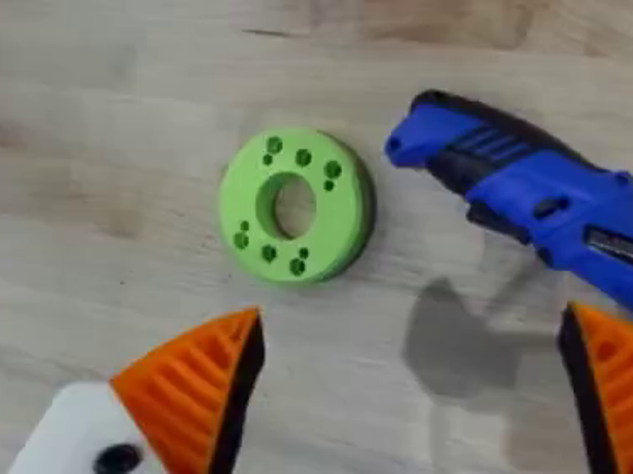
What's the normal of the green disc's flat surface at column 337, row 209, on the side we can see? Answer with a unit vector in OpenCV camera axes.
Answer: (-0.41, -0.04, -0.91)
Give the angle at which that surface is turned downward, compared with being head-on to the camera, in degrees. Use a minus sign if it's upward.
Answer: -5
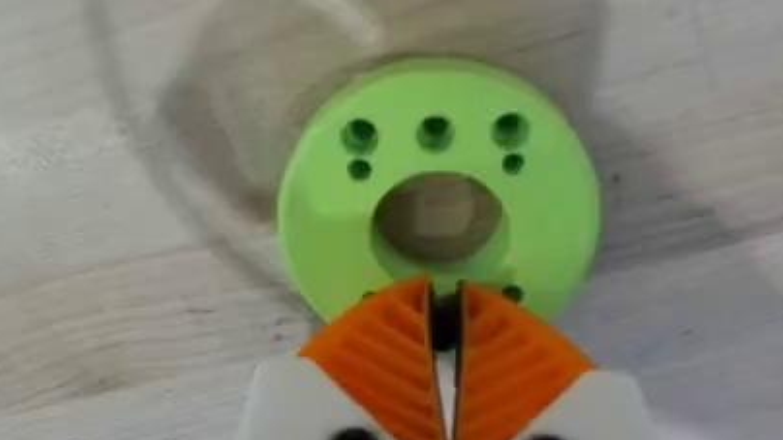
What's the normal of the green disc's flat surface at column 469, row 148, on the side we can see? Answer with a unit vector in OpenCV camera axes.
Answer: (-0.04, 0.42, -0.91)
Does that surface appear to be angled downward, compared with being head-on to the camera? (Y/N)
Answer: Y
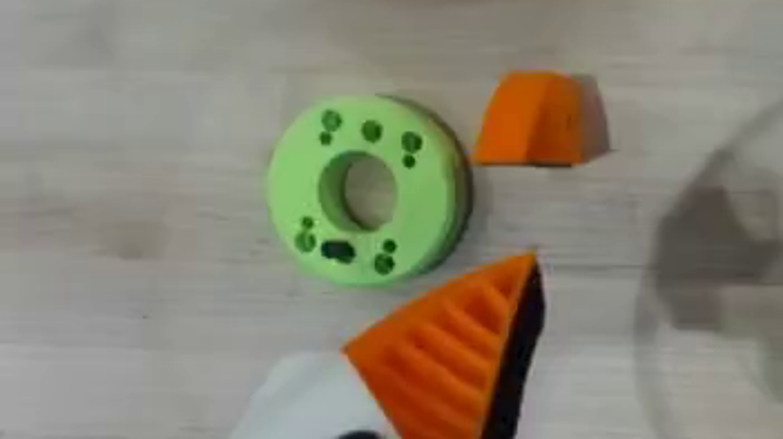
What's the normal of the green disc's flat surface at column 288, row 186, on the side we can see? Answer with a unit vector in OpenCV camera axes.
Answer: (-0.44, 0.06, -0.90)
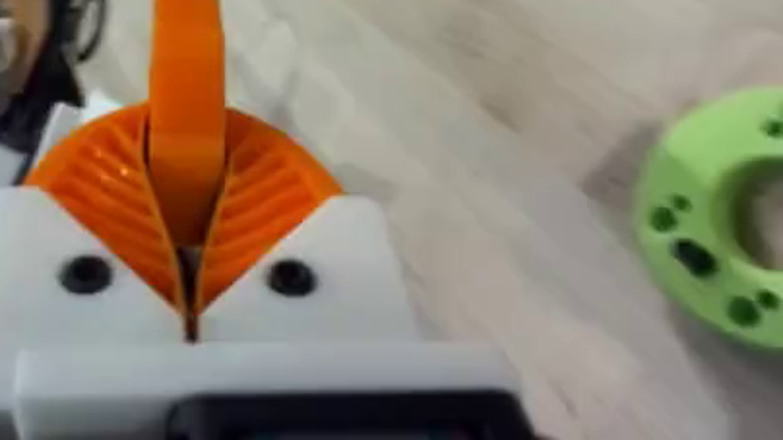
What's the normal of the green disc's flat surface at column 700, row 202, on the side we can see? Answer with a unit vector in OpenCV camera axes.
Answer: (-0.69, -0.16, -0.70)
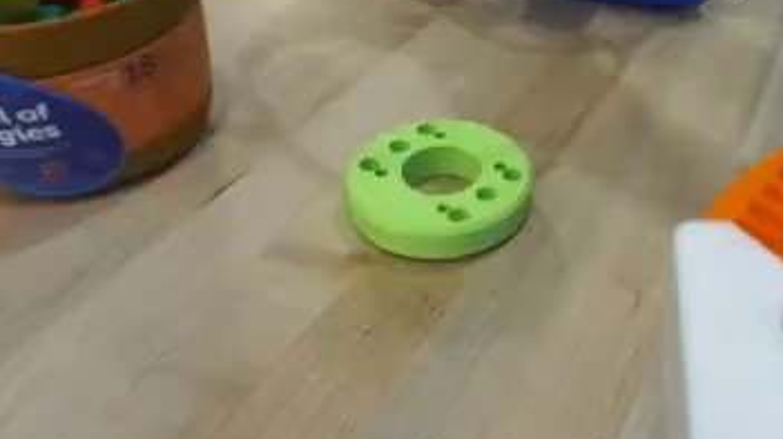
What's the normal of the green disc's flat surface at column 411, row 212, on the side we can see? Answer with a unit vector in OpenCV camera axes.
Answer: (-0.08, -0.73, -0.68)
